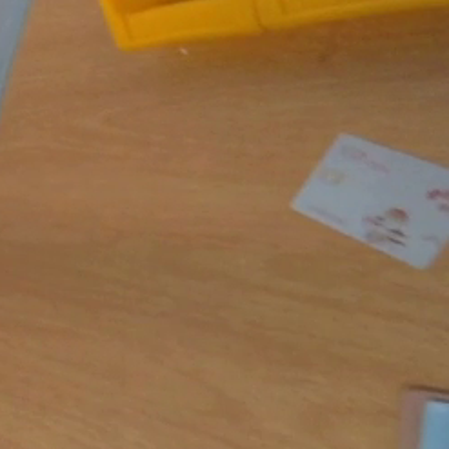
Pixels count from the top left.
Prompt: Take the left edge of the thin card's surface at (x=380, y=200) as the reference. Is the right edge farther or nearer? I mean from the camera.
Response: Nearer

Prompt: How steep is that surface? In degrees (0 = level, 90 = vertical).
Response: 0°

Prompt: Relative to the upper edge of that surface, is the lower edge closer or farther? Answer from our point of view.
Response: Closer

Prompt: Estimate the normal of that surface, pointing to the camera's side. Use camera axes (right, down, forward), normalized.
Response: [-0.50, -0.30, -0.82]

